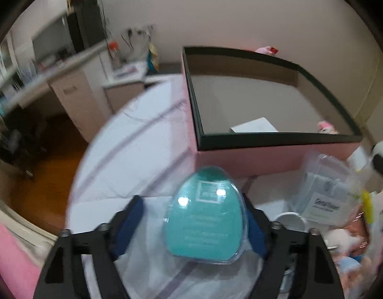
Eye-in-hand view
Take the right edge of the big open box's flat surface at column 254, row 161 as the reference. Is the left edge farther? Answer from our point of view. No
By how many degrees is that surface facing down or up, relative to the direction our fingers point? Down by 39°
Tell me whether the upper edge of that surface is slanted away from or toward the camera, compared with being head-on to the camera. Toward the camera
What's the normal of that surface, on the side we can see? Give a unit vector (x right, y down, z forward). (0.07, 0.78, -0.63)
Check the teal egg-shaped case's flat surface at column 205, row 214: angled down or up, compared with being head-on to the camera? Up
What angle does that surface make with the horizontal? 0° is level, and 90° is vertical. 5°
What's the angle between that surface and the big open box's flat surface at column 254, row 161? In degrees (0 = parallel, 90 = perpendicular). 88°
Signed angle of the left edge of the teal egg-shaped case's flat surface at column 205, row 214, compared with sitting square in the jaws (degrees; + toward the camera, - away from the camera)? -5
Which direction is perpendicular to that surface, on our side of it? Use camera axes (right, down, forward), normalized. (-0.06, -0.64, -0.76)
